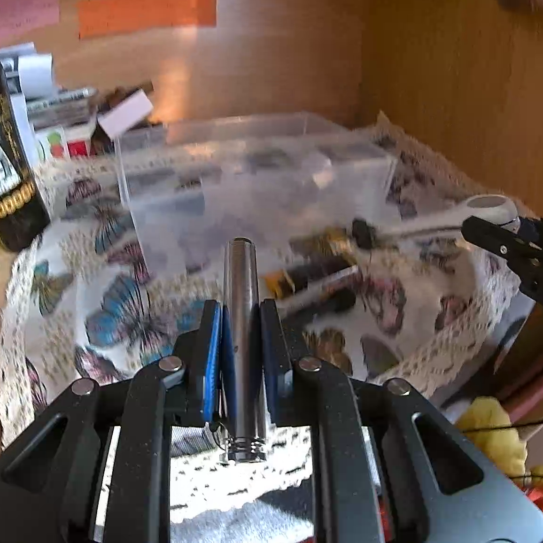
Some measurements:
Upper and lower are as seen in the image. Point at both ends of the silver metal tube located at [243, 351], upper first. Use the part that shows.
[241, 237] and [245, 464]

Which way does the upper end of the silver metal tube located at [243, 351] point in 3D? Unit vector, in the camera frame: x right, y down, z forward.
[-0.08, -0.75, 0.66]

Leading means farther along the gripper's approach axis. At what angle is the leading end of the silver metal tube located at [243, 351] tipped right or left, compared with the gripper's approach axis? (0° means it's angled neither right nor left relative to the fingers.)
0 degrees

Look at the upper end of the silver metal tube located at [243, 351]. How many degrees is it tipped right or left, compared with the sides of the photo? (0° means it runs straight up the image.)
1 degree left

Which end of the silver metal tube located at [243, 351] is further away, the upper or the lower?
upper

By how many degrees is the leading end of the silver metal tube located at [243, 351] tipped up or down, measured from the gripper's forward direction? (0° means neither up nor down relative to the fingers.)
26 degrees up

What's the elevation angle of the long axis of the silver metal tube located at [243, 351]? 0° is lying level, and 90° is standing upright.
3 degrees

